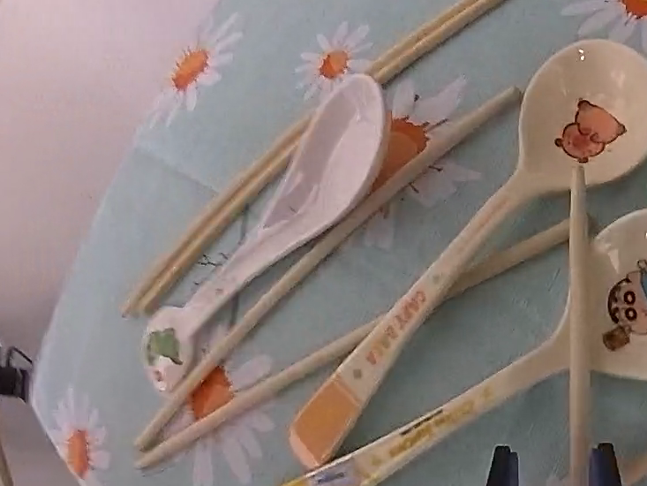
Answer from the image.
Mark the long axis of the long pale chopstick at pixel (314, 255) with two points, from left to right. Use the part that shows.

(137, 447) and (518, 87)

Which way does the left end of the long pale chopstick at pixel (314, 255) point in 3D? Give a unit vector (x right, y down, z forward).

x=-0.72, y=0.65, z=0.24

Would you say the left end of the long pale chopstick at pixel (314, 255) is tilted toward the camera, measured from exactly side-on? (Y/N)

N

